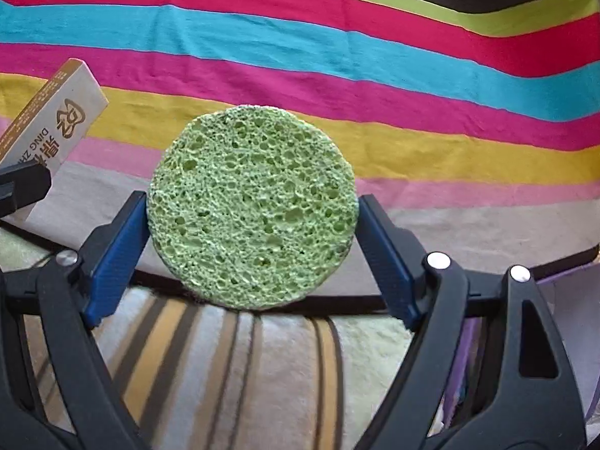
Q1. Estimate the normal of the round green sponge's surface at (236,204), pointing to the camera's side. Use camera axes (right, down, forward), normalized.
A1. [0.13, -0.16, -0.98]

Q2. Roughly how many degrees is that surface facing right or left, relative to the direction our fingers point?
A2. Left by 1°

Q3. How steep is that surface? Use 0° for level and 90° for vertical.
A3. 7°

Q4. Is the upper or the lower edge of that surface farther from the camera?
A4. Upper

